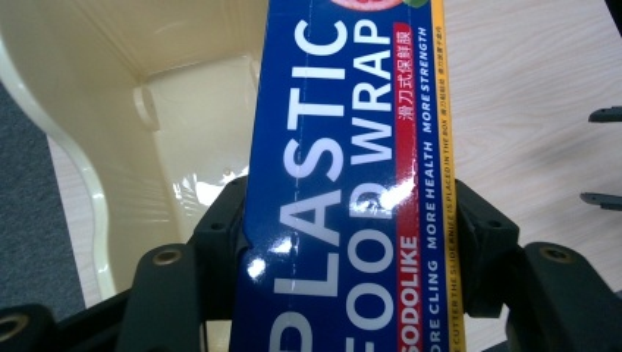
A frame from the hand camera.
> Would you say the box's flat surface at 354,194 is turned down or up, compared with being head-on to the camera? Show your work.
Normal (right, down, forward): (0.01, -0.27, -0.96)
Result: Up.
